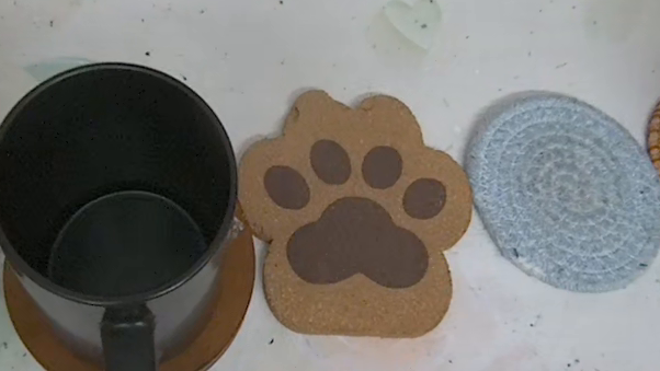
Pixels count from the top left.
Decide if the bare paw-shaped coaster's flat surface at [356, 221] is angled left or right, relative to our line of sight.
right
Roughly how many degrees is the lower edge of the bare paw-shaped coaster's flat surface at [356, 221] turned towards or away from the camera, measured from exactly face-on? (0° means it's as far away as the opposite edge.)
23° towards
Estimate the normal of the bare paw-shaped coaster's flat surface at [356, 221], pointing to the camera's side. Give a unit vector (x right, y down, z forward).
[0.18, -0.42, -0.89]
